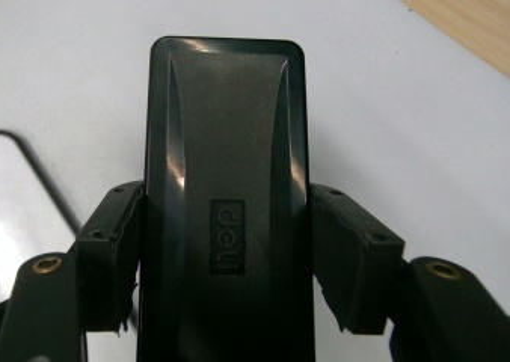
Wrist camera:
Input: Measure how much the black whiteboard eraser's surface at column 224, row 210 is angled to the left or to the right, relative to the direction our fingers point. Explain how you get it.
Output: Normal (right, down, forward): (0.20, -0.15, -0.97)
Fingers: (-0.19, -0.31, 0.93)
Result: 0 degrees
